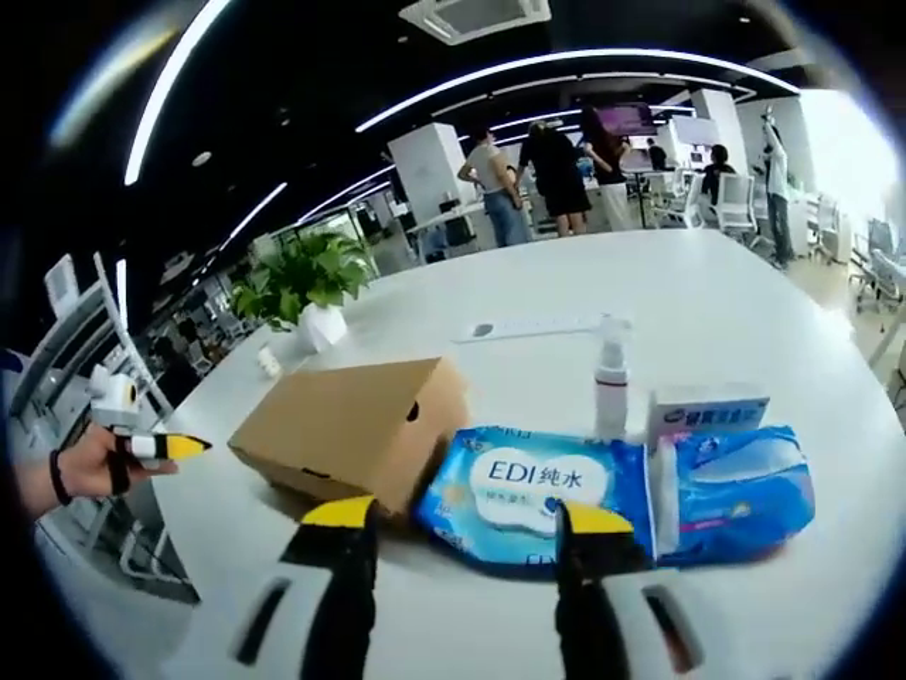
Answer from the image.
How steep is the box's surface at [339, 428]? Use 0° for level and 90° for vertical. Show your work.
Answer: Normal (right, down, forward): (-0.32, -0.77, -0.55)
Up: (-0.33, -0.84, -0.44)
Result: 7 degrees.
